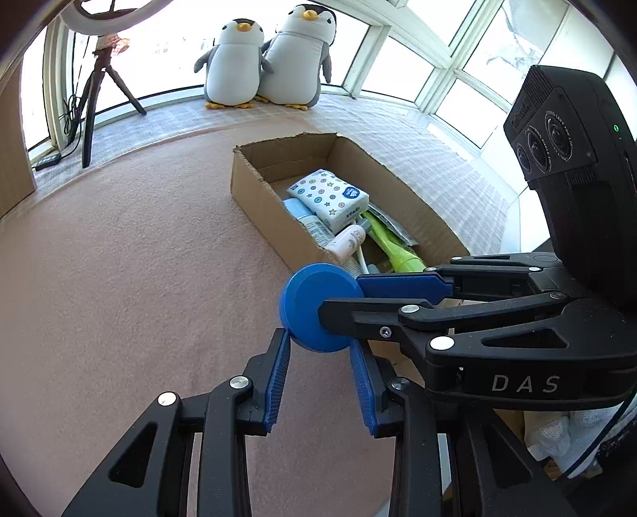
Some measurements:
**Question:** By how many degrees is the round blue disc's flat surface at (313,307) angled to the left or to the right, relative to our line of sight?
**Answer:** to the right by 16 deg

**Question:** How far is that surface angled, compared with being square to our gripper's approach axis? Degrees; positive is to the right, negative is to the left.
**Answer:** 20

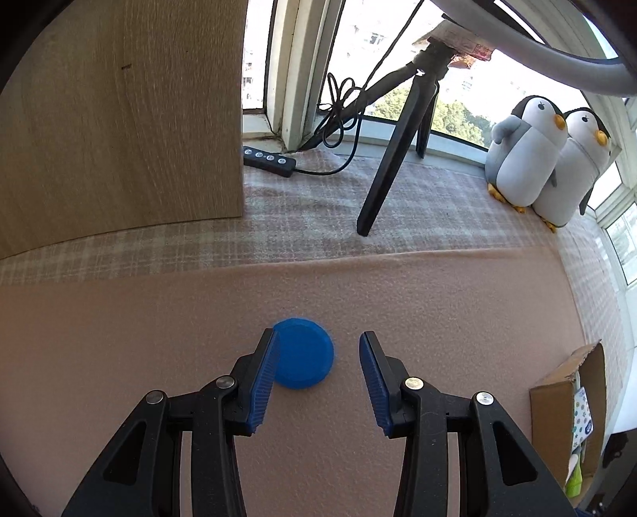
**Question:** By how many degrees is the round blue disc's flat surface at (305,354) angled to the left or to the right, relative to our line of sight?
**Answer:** to the right by 8 deg

